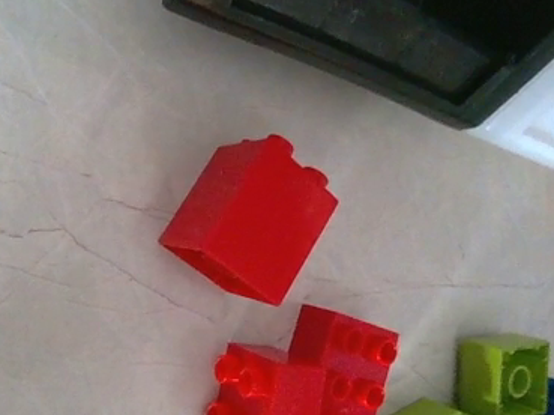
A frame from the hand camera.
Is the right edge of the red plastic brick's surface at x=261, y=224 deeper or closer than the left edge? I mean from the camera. Deeper
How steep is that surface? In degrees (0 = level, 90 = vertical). 1°
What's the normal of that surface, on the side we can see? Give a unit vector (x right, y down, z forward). x=0.53, y=0.00, z=-0.85
